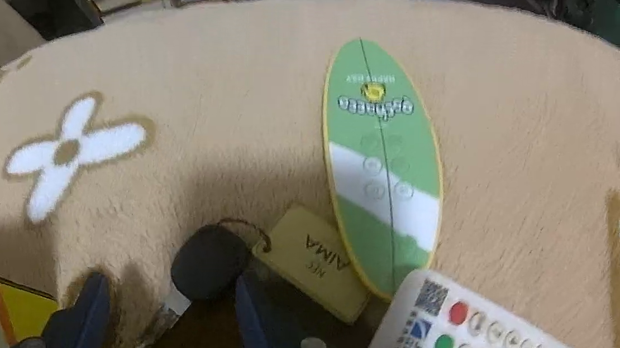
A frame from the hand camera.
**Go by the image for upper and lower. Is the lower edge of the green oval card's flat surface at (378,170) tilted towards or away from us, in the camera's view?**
Towards us

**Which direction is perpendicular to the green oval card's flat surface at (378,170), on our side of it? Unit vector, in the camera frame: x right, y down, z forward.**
(-0.02, -0.52, -0.85)

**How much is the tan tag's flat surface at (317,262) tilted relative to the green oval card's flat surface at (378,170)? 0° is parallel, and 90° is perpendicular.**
4 degrees

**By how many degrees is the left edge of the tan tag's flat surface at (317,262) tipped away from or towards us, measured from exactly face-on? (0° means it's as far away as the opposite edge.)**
5 degrees towards us

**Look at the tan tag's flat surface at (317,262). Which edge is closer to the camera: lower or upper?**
The lower edge

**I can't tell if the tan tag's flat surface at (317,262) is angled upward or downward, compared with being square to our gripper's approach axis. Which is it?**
Upward

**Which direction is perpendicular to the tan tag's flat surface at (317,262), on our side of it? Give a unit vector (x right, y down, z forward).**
(0.04, -0.48, -0.88)

